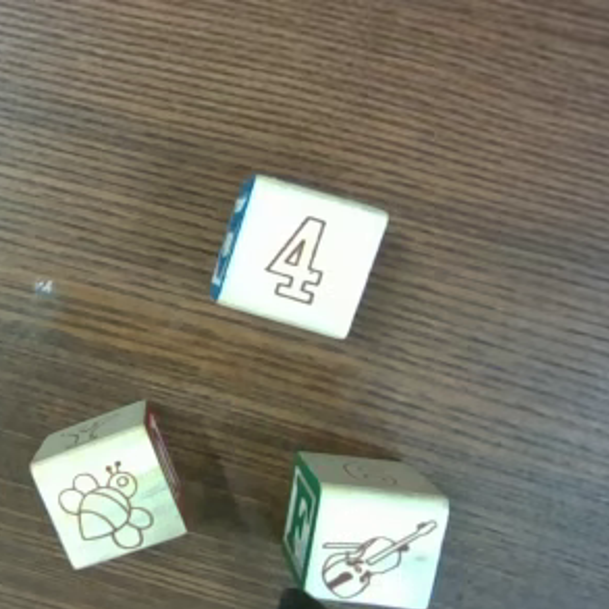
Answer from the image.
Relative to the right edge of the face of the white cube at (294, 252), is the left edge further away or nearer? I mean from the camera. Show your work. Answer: Normal (right, down, forward): x=0.21, y=0.10, z=-0.97
Result: Nearer.
